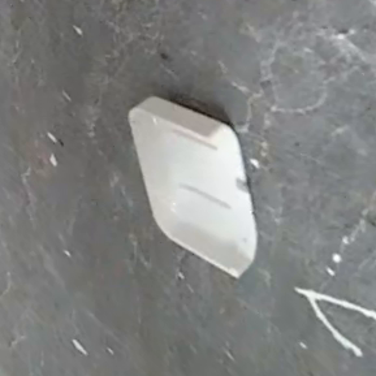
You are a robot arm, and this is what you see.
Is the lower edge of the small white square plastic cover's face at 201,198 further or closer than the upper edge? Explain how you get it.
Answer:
Normal (right, down, forward): x=-0.40, y=0.65, z=-0.64
Result: Further.
